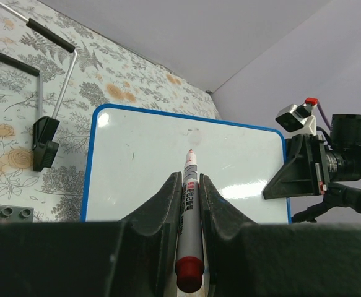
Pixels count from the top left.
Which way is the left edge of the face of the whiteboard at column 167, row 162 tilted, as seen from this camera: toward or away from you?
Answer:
Toward me.
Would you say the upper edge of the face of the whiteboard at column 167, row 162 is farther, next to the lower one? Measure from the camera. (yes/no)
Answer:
Yes.
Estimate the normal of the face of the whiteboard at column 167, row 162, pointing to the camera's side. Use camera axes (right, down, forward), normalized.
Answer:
(0.35, -0.22, -0.91)
